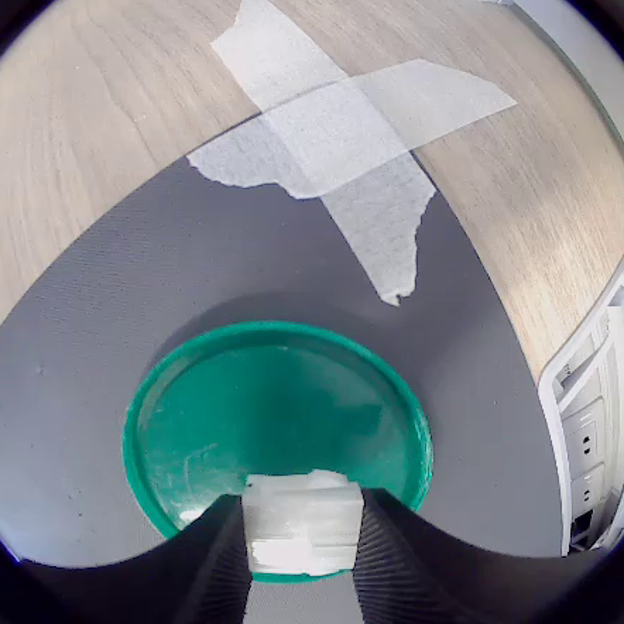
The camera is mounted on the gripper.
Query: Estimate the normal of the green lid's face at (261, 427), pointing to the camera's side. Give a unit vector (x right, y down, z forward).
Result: (0.10, 0.04, -0.99)
